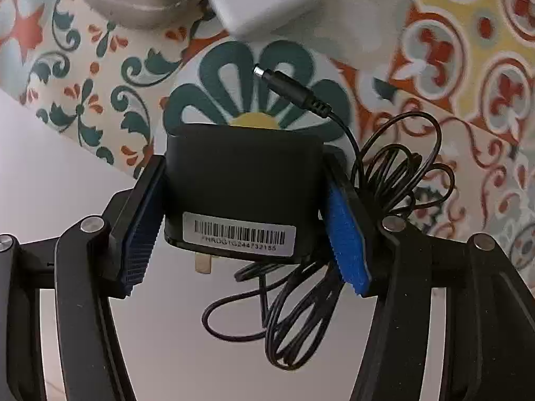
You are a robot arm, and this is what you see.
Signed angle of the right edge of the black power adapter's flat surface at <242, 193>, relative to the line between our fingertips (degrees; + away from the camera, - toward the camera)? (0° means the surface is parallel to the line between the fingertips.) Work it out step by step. Normal (right, down, forward): x=-0.07, y=0.21, z=-0.97
Line between the fingertips: x=1.00, y=-0.01, z=0.08
Result: -9
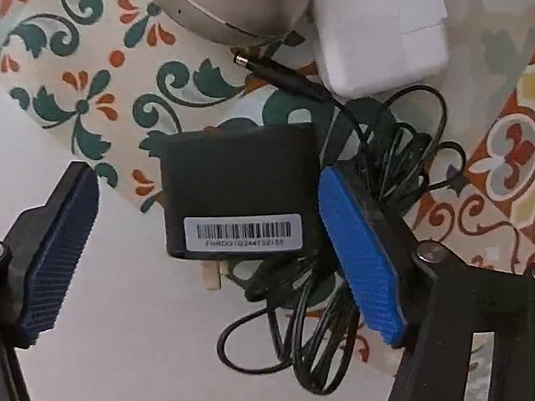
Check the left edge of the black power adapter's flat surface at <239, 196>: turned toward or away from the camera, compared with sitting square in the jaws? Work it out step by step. Normal (right, down, forward): x=-0.13, y=0.25, z=-0.96
Line between the fingertips: x=0.99, y=-0.02, z=0.14
Result: away
